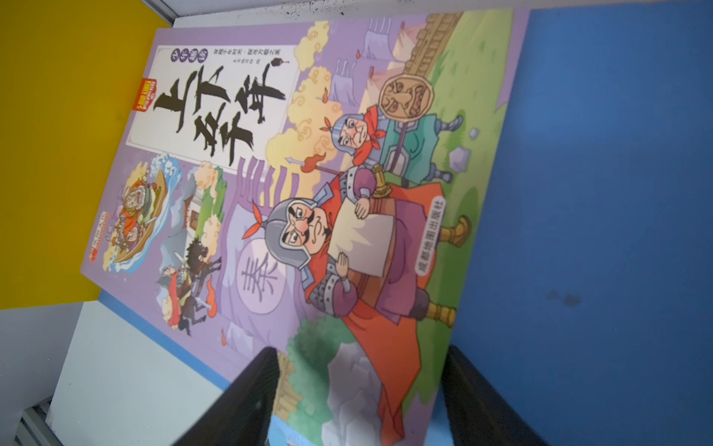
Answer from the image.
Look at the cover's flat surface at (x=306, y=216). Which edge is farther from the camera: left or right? Left.
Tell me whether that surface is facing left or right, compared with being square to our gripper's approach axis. Left.
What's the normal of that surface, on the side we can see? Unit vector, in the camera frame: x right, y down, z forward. [-0.35, -0.13, -0.93]
